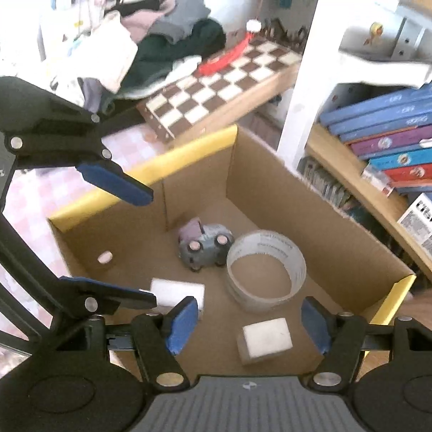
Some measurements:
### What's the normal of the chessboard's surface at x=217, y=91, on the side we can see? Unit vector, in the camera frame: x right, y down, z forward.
[-0.31, -0.38, -0.87]

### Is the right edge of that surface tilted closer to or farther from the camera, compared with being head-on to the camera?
closer

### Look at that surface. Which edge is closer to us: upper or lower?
lower

